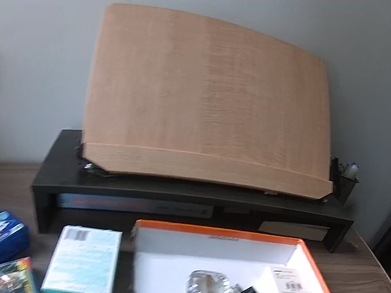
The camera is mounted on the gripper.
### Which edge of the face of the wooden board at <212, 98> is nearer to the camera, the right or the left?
Left

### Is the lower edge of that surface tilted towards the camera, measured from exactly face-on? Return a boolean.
True

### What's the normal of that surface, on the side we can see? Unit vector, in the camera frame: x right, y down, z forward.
(0.29, -0.17, -0.94)

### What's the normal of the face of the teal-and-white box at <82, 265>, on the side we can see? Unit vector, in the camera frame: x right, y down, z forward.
(0.23, -0.91, -0.36)

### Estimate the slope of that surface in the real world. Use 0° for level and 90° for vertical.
1°

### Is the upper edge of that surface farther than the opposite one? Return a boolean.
True

